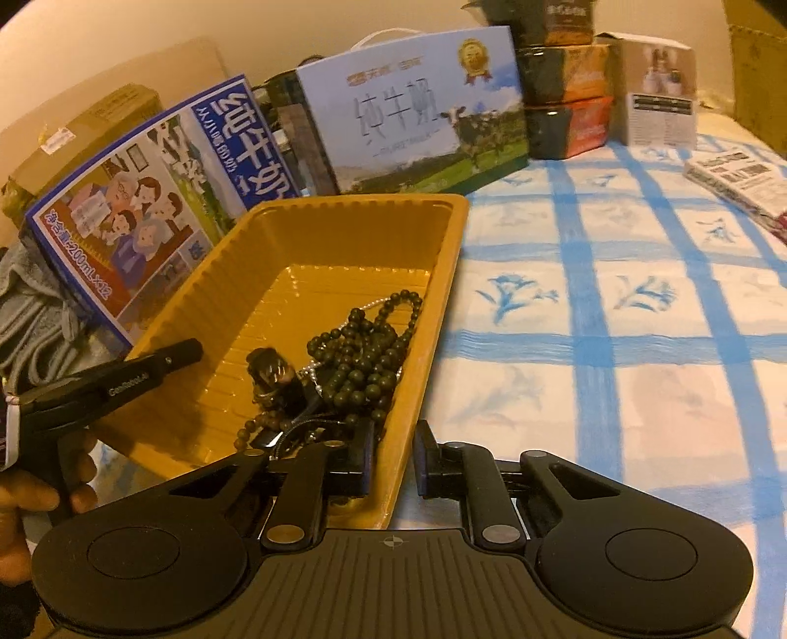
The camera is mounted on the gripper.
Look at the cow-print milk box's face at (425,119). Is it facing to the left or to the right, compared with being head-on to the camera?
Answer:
to the right
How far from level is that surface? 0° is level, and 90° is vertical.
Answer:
90°
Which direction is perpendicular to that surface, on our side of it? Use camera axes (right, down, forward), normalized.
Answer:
x=0.52, y=0.47, z=-0.72
